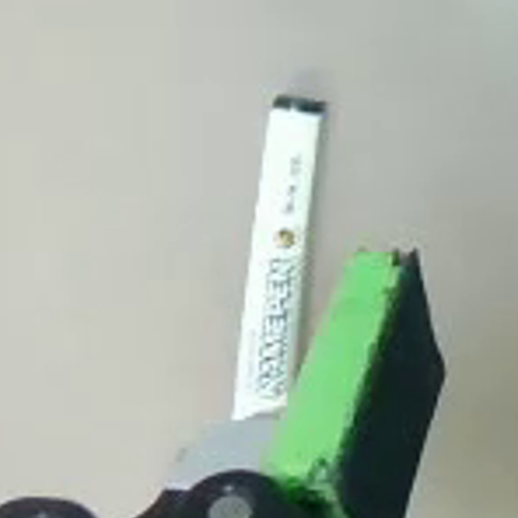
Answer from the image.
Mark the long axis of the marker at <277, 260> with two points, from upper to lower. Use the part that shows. <300, 99> and <259, 421>
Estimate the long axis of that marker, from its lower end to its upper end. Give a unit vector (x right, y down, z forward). x=0.14, y=-0.97, z=-0.18
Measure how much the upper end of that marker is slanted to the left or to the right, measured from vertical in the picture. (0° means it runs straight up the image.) right by 7°
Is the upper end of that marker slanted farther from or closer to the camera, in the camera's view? closer
